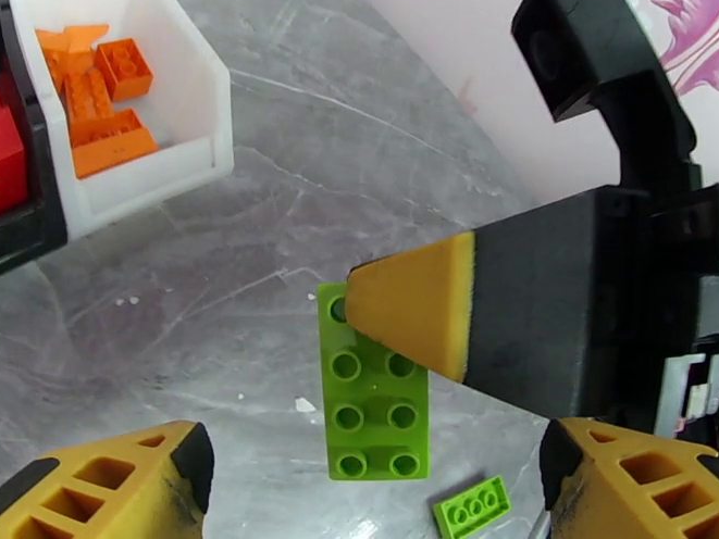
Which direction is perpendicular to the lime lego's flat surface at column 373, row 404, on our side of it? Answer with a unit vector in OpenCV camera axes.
[-0.03, 0.05, -1.00]

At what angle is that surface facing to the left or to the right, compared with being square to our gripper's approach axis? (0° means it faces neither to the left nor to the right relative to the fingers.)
0 degrees

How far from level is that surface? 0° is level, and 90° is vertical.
46 degrees

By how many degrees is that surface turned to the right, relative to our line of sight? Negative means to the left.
0

